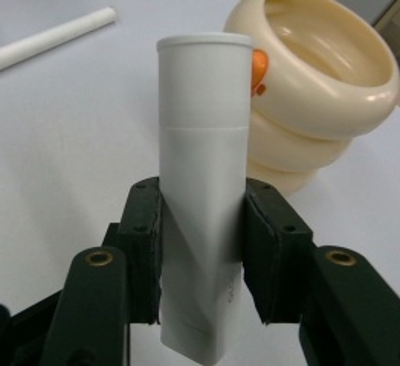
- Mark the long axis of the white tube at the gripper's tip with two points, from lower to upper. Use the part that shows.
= [199, 363] and [203, 34]
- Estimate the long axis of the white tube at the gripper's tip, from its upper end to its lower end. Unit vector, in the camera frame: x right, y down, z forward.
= (-0.01, 0.97, 0.23)
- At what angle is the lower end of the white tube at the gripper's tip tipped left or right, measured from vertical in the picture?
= 1 deg left
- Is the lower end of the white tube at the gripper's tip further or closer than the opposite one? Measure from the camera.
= Further
